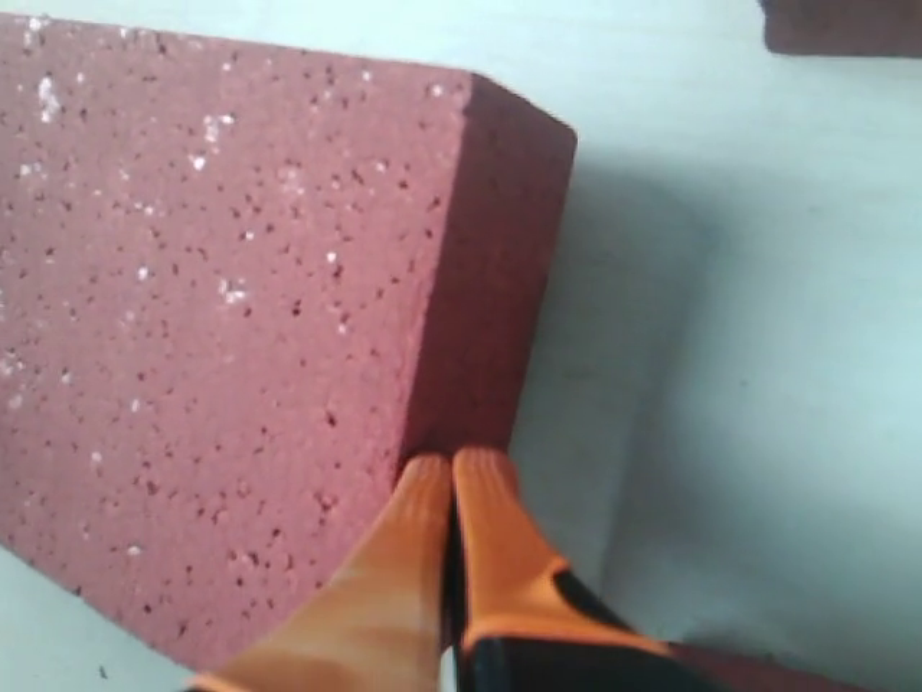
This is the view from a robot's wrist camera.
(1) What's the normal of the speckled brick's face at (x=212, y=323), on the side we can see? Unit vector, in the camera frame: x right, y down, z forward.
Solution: (-0.44, 0.03, -0.90)
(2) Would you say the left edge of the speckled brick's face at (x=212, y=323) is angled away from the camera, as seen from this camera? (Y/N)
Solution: Y
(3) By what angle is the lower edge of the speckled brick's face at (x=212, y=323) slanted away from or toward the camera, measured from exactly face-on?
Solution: 0°
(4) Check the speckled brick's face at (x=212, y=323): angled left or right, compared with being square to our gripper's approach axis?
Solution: left
